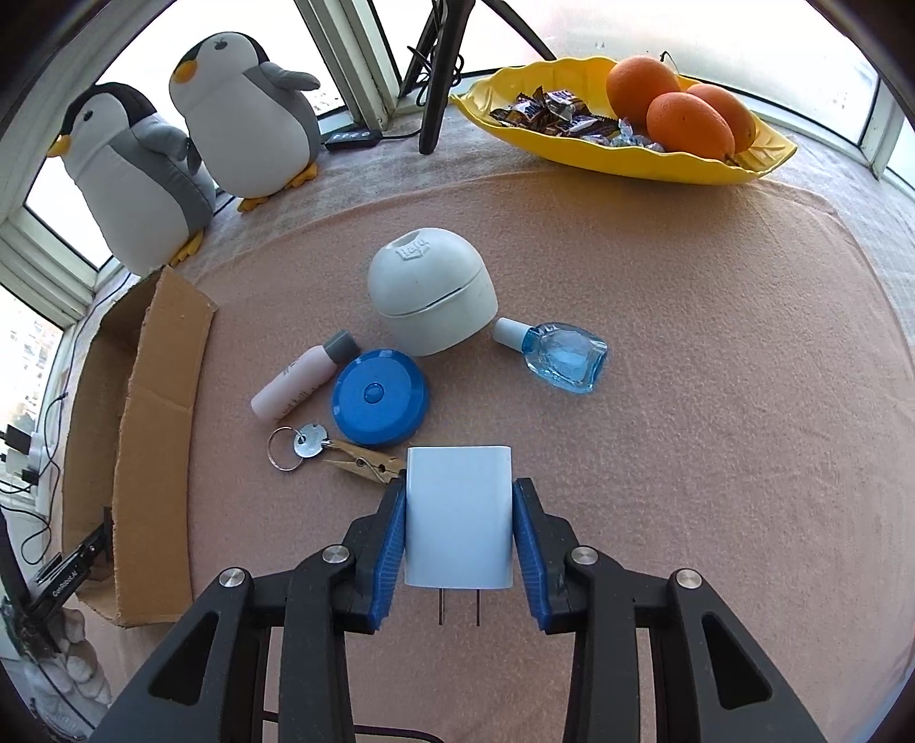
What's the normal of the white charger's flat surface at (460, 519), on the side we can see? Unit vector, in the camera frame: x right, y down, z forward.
[-0.10, -0.35, -0.93]
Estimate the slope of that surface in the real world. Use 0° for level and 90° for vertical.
7°
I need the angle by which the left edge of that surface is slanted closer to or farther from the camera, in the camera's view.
5° farther
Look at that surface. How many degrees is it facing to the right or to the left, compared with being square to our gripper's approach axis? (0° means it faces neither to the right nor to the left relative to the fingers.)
7° left
